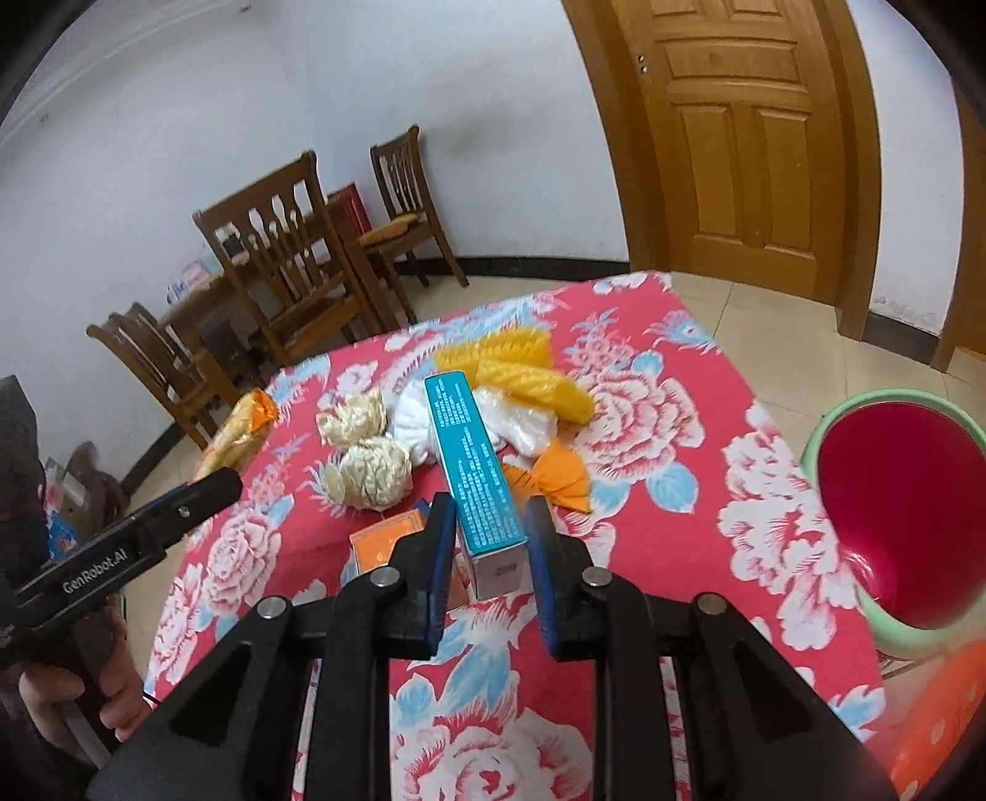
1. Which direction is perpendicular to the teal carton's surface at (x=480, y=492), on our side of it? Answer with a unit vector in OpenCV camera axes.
x=-0.03, y=-0.77, z=-0.64
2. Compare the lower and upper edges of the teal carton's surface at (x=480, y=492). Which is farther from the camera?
The upper edge
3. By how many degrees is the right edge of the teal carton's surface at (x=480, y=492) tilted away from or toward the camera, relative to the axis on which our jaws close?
2° toward the camera
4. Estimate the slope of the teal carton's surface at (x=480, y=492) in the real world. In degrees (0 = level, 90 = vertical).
15°
